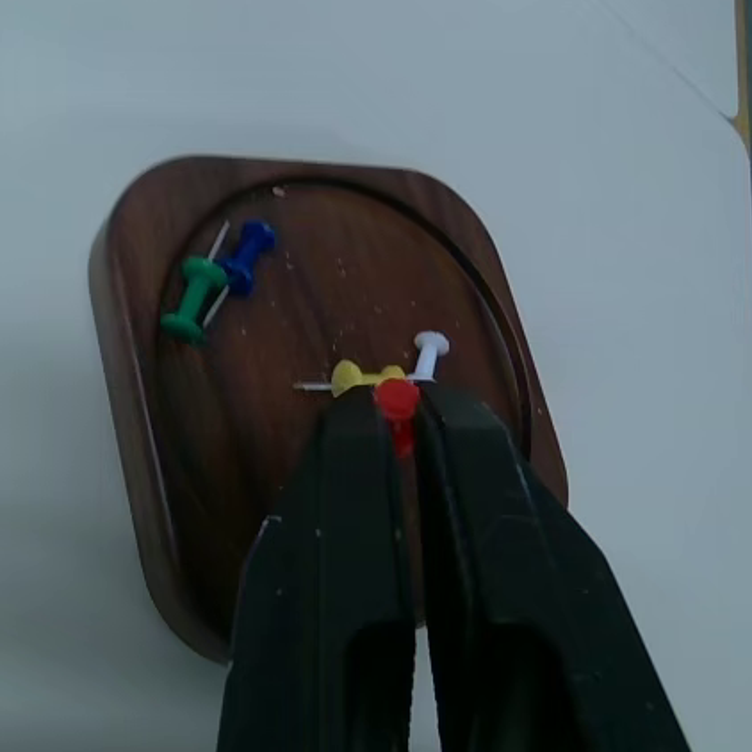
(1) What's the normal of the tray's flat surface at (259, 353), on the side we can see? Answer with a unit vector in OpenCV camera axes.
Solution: (0.61, -0.27, -0.74)
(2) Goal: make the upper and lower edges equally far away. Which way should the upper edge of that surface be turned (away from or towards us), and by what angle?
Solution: turn it towards us by 19°
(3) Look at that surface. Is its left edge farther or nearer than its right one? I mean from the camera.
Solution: nearer
